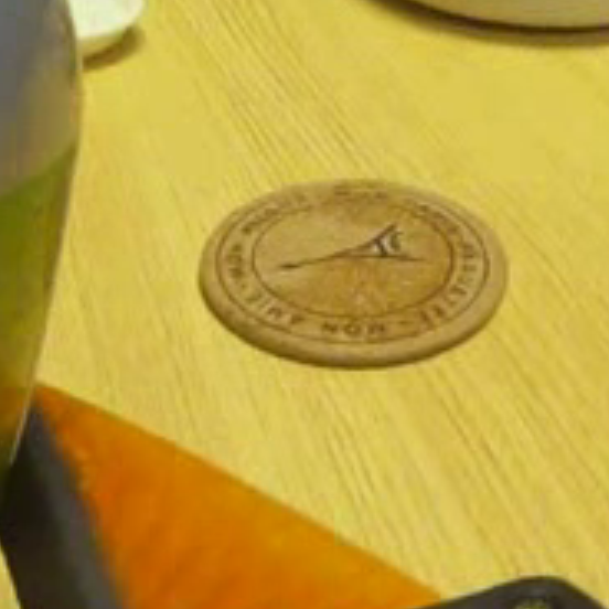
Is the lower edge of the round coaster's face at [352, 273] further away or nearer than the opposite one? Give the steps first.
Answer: Normal (right, down, forward): [0.12, -0.75, -0.65]
Result: nearer
